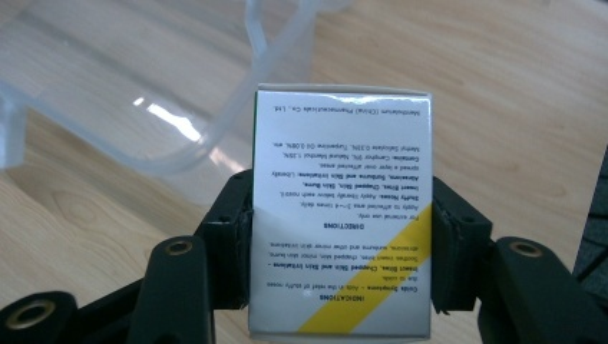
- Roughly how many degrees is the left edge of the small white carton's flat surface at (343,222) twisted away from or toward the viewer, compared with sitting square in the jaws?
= 3 degrees away
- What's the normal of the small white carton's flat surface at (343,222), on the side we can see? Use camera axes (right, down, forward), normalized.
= (-0.04, -0.09, -1.00)
